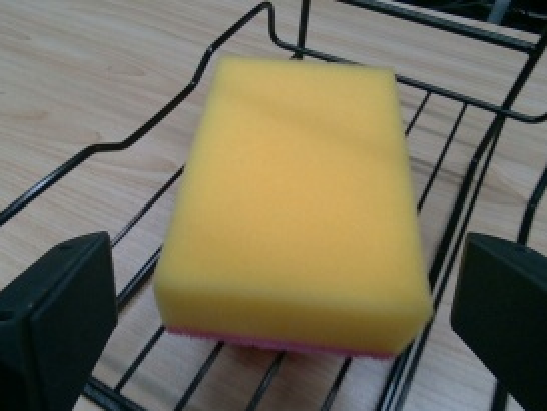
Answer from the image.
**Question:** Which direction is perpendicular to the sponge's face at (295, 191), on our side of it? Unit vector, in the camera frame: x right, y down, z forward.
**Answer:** [0.04, -0.65, -0.76]

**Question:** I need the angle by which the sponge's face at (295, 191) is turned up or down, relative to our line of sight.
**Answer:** Up by 43 deg

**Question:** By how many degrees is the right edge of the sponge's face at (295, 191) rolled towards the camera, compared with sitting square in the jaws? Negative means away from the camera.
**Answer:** 1

